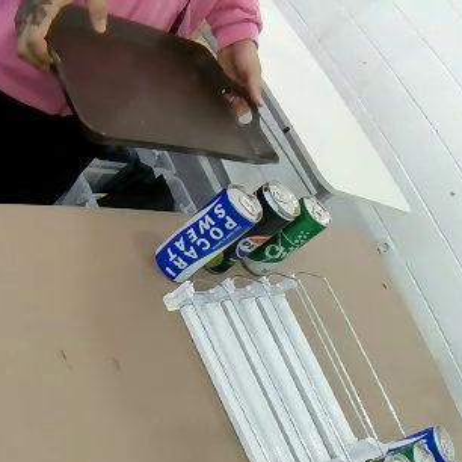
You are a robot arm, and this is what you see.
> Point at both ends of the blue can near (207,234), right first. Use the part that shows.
(252,196) and (162,273)
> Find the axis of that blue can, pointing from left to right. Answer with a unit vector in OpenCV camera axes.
x=0.69, y=-0.58, z=-0.44
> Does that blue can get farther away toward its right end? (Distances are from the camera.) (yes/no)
No
